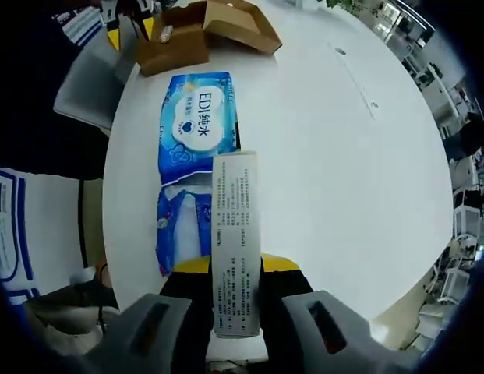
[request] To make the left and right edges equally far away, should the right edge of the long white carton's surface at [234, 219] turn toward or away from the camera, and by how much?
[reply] Turn it away from the camera by 6°.
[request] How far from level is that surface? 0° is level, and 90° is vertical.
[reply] 10°.
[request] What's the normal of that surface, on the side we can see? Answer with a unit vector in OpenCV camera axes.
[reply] [-0.05, -0.32, -0.95]
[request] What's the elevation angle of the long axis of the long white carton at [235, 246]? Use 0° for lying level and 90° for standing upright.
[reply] 10°.
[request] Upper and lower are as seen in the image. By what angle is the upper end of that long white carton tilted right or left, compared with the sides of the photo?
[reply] Left by 1°.
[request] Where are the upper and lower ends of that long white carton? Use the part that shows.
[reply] [234, 152] and [236, 337]
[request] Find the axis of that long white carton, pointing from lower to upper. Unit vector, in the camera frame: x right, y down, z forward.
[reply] [-0.03, -0.94, 0.34]
